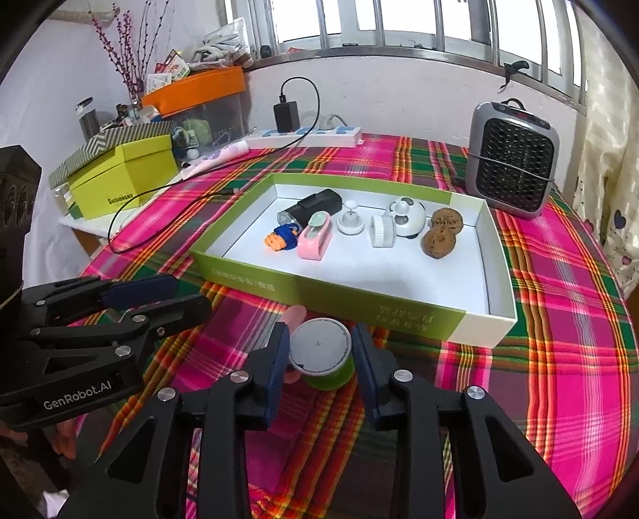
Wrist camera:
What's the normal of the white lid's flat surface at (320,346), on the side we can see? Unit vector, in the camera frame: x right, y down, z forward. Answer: (-0.16, -0.66, -0.73)
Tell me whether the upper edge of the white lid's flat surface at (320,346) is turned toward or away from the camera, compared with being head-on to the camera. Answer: Away from the camera.
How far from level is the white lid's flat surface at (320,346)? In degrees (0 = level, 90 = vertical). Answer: 6 degrees.
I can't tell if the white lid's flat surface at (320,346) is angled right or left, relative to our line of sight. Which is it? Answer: Left.
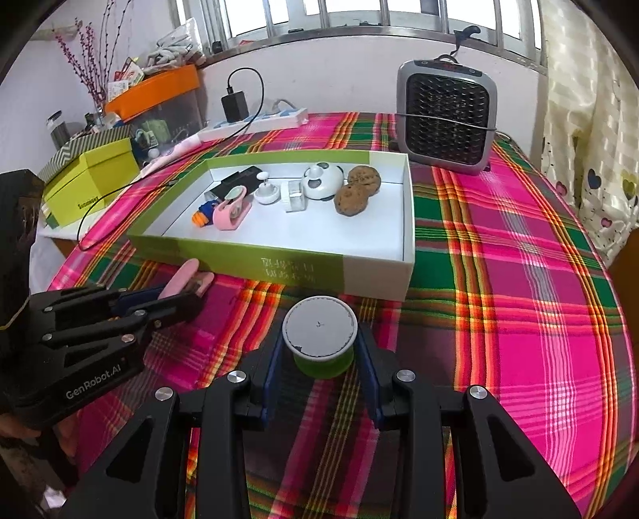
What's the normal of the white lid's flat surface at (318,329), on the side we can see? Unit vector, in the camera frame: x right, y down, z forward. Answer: (-0.05, -0.69, -0.72)
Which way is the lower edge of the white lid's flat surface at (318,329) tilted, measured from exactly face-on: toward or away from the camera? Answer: Toward the camera.
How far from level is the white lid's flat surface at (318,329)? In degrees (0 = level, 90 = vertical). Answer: 4 degrees.
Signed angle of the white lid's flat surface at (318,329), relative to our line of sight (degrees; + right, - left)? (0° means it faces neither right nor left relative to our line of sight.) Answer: -3
